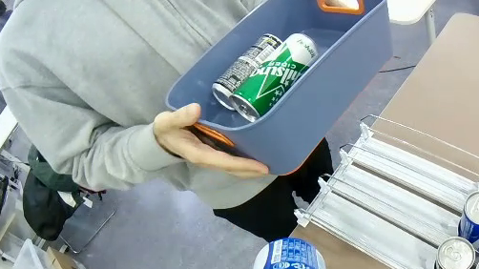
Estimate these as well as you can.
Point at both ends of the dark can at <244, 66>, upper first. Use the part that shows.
<275, 35> and <214, 98>
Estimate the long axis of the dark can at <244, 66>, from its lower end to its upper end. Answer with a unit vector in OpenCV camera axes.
(0.63, -0.75, 0.21)
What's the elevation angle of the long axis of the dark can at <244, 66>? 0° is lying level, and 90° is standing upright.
2°
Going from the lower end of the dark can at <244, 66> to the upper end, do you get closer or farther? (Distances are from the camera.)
farther
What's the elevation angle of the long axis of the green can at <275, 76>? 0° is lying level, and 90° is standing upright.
0°
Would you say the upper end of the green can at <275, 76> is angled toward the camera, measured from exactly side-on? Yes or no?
no
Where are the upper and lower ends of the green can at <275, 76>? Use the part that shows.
<312, 40> and <239, 113>
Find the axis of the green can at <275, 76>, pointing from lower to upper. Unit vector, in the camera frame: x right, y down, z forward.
(0.65, -0.73, 0.21)
